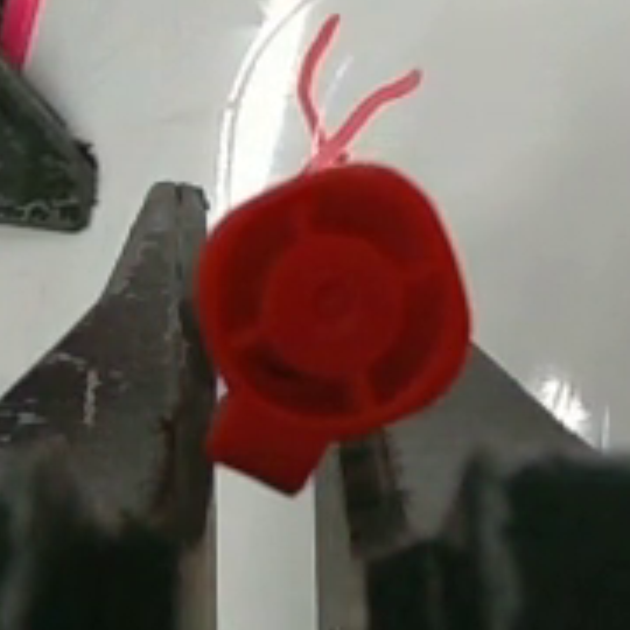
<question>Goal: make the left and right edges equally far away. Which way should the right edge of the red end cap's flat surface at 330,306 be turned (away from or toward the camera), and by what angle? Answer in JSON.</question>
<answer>{"turn": "toward", "degrees": 1}</answer>
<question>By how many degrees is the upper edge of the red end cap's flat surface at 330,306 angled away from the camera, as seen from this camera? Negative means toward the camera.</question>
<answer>-23</answer>
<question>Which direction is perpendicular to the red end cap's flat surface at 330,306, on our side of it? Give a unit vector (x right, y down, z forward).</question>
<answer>(0.01, 0.40, -0.91)</answer>
